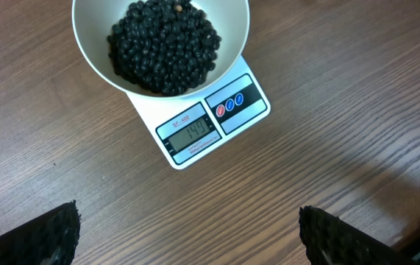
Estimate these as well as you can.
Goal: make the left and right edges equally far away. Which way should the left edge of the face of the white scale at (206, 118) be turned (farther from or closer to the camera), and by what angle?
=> turn it 9° farther from the camera
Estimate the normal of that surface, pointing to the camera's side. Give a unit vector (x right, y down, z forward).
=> x=0.18, y=0.02, z=-0.98
